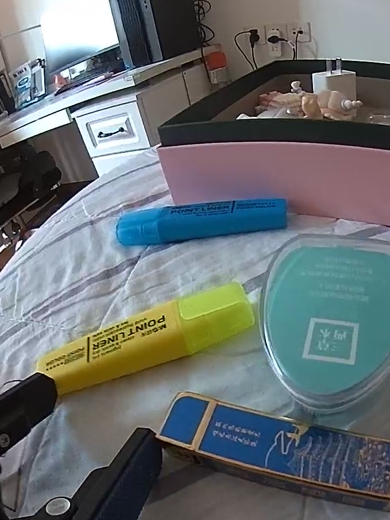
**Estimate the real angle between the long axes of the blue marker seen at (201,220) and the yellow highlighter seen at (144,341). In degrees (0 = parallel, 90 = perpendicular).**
18 deg.

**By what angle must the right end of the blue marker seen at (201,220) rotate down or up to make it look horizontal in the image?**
Turn it 7 deg down.

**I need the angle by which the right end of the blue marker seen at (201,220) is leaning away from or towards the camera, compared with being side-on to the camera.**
12 deg towards the camera.

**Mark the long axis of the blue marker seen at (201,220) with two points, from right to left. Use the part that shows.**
(287,213) and (116,232)

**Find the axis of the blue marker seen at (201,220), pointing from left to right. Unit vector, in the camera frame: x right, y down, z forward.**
[0.97, -0.09, -0.23]

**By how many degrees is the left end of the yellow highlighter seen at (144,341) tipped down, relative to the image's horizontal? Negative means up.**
21

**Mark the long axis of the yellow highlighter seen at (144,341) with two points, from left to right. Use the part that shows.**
(41,383) and (250,302)

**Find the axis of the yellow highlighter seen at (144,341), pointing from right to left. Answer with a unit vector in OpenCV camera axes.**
[-0.94, 0.33, 0.04]

